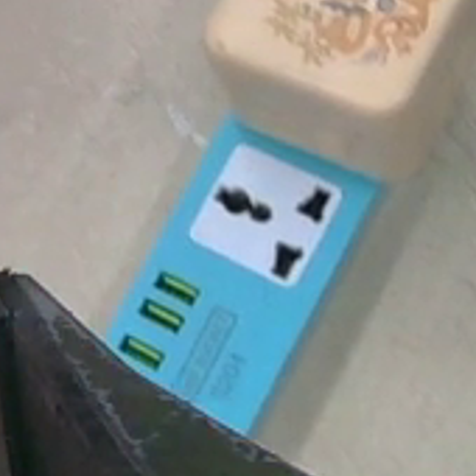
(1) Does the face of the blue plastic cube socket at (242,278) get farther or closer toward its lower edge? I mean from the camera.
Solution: Closer
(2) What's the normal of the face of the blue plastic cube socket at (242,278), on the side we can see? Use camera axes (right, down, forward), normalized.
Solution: x=-0.05, y=-0.23, z=-0.97
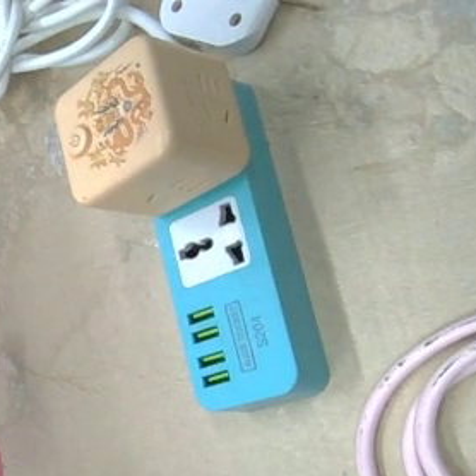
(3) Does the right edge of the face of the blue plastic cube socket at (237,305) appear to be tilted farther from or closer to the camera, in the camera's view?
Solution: Closer
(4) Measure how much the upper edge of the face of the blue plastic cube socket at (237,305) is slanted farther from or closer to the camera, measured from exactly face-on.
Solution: Farther by 5°
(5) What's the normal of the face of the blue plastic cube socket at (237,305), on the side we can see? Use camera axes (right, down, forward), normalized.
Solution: x=-0.46, y=-0.14, z=-0.88
